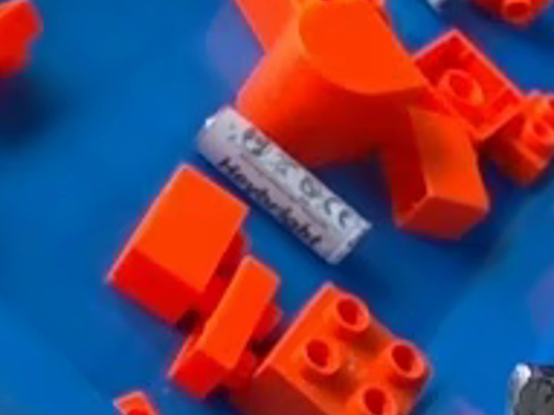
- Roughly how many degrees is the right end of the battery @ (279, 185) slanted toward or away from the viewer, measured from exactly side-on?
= 2 degrees away
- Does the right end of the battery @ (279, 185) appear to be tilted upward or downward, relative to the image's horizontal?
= down
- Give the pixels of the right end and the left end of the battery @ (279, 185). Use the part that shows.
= (354, 246) and (205, 124)
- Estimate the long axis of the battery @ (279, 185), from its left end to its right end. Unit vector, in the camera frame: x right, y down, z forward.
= [0.76, 0.64, 0.04]
